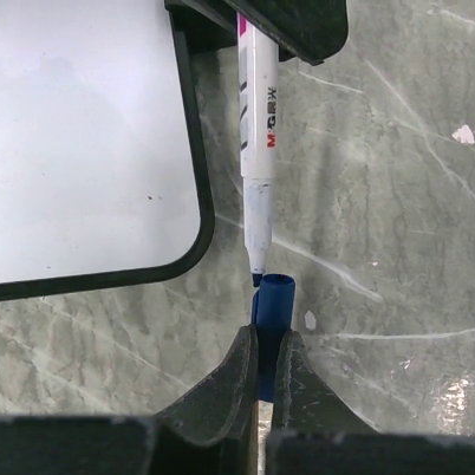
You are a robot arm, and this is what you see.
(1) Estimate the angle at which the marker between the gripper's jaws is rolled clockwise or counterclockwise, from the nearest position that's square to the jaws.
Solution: CW by 1°
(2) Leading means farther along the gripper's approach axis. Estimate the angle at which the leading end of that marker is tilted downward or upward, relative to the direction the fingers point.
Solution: Up by 67°
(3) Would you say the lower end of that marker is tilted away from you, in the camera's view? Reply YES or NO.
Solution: YES
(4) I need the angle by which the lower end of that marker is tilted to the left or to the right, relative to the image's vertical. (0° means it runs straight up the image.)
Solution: 0°
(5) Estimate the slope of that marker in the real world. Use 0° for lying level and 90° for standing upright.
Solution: 30°
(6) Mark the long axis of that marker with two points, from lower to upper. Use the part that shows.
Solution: (x=259, y=286) and (x=257, y=16)
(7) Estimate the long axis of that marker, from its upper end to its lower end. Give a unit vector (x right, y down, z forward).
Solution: [0.02, 0.93, 0.37]
